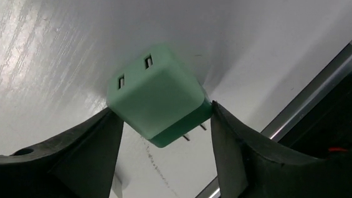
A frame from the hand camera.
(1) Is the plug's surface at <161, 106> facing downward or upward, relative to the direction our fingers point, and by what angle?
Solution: up by 18 degrees
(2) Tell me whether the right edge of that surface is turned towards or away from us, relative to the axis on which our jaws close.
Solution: away
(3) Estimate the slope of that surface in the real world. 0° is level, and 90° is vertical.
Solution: 2 degrees
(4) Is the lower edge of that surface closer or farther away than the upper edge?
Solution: farther away
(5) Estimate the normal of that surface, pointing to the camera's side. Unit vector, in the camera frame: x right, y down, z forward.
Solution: x=0.16, y=0.60, z=-0.79
